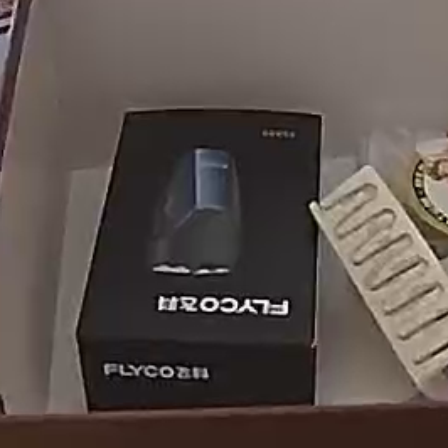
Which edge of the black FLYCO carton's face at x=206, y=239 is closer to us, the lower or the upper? lower
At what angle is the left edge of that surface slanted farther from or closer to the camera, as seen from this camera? farther by 4 degrees
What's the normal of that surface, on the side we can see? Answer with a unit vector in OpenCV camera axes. x=-0.03, y=-0.74, z=-0.67
